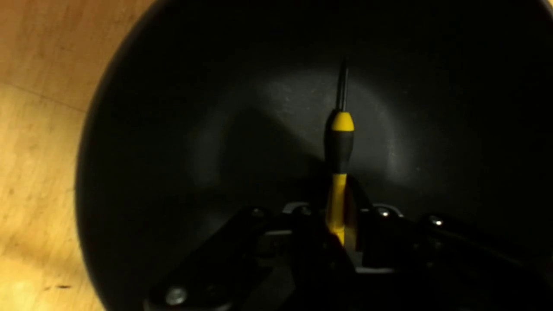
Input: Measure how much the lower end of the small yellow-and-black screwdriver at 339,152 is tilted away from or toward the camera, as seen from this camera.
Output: 1 deg toward
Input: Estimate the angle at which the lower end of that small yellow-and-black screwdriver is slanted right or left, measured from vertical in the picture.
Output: 3 deg left
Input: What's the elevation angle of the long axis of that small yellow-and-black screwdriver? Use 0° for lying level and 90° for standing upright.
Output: 10 deg
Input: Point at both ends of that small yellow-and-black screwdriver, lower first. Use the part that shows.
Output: 334,243 and 344,60
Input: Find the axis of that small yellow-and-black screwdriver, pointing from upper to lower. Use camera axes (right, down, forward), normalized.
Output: x=-0.05, y=1.00, z=0.01
